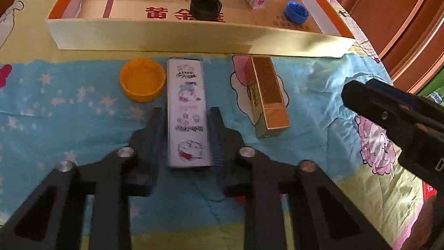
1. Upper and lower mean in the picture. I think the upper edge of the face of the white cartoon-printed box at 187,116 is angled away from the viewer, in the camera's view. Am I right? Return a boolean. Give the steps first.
Normal (right, down, forward): [0.28, -0.38, -0.88]
Result: True
